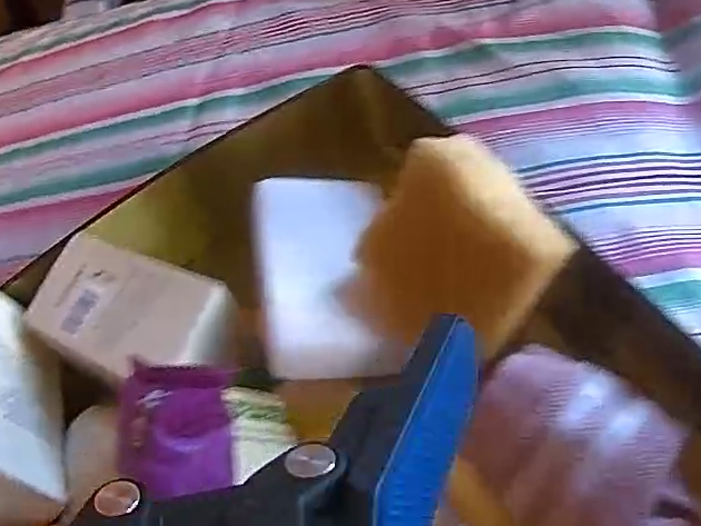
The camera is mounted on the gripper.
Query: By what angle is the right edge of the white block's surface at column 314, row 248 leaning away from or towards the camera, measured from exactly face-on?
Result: 0 degrees.
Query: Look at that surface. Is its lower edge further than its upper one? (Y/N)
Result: N
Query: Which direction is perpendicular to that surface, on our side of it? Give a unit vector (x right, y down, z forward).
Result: [0.03, -0.73, -0.69]
